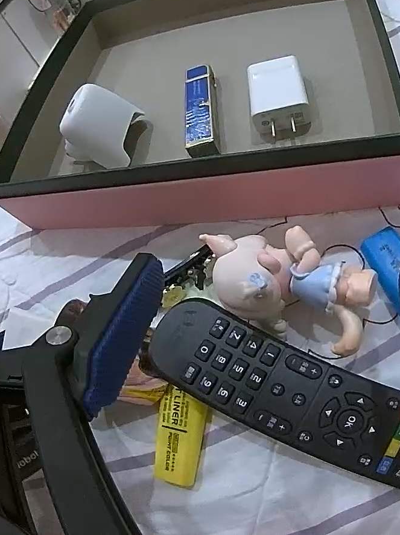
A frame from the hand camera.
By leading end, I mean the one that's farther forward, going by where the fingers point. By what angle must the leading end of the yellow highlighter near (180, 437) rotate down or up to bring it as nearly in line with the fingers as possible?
turn it down by 41°
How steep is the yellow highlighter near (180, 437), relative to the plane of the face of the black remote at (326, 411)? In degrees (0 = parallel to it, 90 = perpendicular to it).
2°
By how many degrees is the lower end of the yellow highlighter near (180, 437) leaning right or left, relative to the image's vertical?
left by 6°
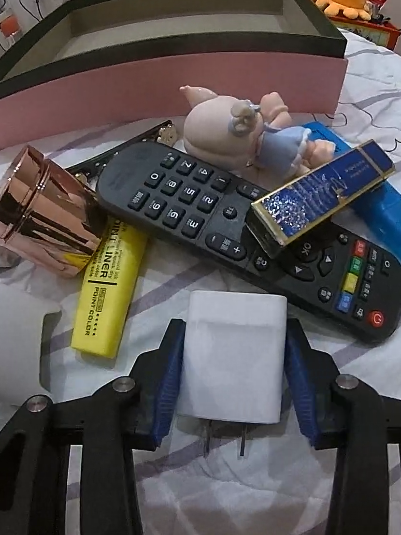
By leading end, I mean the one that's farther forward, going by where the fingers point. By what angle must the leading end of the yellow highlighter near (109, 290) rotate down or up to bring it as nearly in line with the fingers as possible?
turn it down by 49°
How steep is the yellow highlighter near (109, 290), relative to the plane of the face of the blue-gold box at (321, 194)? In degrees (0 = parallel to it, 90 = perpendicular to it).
5°
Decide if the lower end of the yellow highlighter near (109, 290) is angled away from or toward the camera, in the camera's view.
toward
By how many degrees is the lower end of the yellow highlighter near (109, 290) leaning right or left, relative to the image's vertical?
left by 16°
